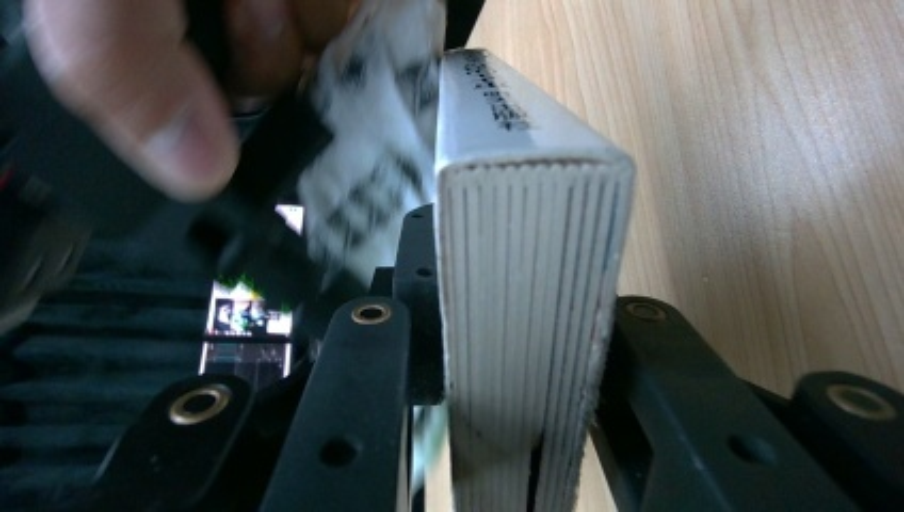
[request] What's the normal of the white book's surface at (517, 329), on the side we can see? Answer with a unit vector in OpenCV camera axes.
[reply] [-0.01, 0.45, -0.89]
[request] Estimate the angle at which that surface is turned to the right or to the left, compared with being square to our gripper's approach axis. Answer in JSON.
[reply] {"direction": "left", "degrees": 1}
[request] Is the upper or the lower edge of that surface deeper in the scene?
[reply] lower
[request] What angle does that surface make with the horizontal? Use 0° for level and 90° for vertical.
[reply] 76°
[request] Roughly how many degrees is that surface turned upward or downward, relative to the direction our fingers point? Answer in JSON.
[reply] {"direction": "down", "degrees": 9}
